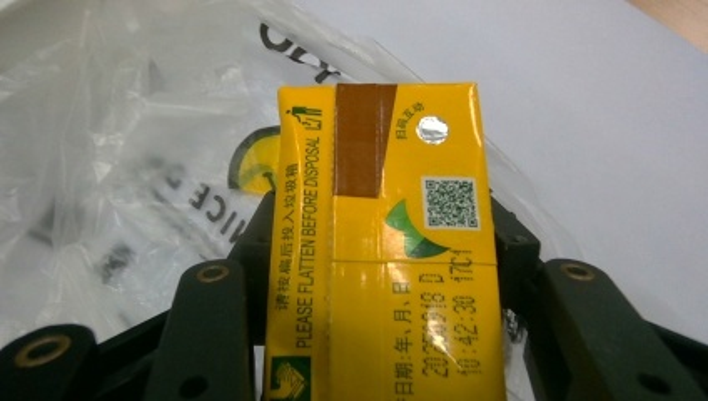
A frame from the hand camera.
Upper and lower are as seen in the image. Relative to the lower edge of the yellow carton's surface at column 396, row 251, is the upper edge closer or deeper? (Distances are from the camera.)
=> deeper
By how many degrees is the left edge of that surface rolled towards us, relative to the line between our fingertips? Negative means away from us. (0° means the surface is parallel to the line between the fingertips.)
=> -2
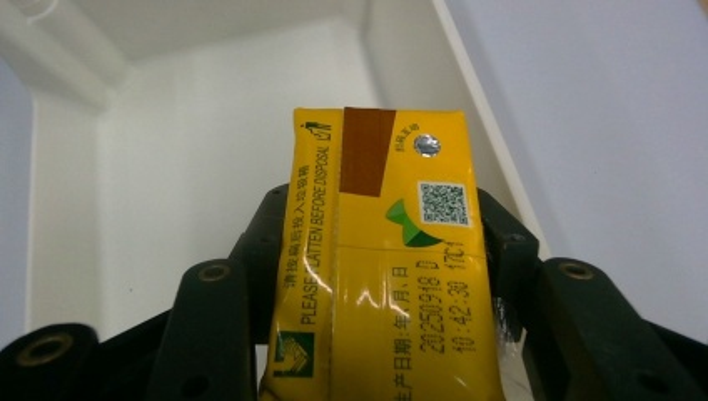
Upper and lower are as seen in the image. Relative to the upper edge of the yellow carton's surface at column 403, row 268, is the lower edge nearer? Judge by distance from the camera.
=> yes
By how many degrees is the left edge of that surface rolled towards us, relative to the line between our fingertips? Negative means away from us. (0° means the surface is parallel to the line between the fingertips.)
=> 0
